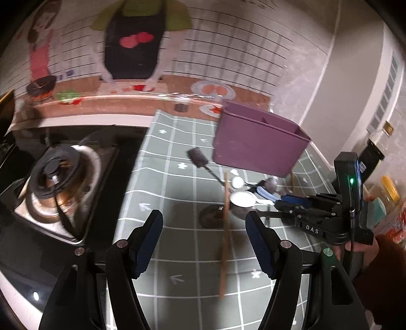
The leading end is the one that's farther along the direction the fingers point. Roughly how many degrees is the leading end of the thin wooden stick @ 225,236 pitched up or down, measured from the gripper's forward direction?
up by 29°
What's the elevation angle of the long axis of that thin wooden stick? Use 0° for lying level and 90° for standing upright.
0°
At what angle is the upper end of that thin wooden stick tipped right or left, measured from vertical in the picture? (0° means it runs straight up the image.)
right by 2°
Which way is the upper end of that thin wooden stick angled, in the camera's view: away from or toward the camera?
away
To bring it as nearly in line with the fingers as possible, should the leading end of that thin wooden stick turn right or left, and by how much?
turn it left by 7°
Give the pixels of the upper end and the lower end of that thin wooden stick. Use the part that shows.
226,172 and 221,298
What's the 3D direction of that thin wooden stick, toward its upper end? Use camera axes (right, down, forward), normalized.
(0.10, -0.66, 0.74)
